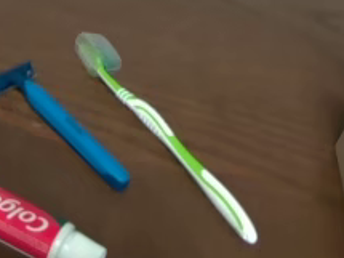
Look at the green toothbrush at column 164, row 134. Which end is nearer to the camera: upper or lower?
Lower.
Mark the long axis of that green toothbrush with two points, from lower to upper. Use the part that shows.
column 257, row 238 and column 77, row 36
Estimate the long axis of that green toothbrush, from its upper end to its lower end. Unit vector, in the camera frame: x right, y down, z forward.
[0.61, 0.65, -0.45]
